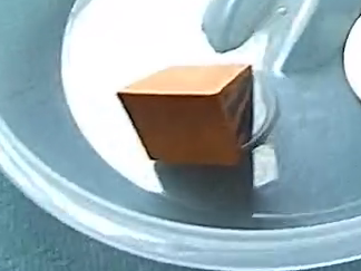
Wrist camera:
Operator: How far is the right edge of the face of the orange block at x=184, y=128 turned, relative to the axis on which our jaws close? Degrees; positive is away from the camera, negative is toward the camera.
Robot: -11
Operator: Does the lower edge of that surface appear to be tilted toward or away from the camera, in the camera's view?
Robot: away
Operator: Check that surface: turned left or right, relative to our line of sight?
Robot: left
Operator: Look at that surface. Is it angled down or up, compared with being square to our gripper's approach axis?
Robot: down
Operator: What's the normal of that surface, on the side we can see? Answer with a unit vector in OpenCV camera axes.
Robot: x=-0.17, y=0.83, z=-0.54
